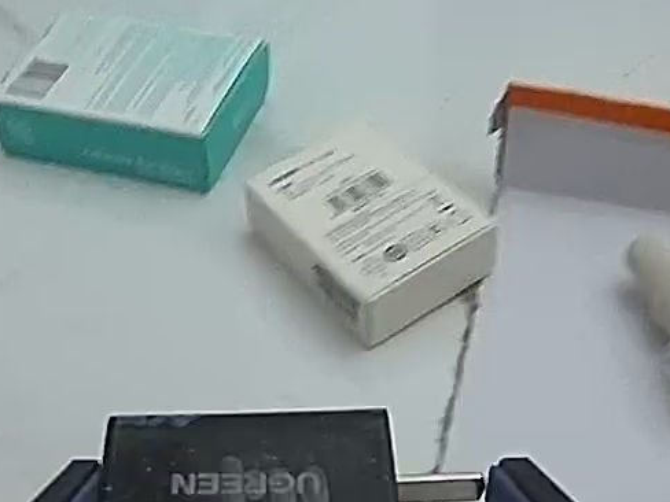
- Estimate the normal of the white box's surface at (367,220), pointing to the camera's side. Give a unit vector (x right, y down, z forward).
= [-0.06, -0.70, -0.72]
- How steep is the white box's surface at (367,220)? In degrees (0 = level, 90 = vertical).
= 3 degrees
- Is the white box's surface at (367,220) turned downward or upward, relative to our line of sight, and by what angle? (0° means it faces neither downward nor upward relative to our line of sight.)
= up by 46 degrees
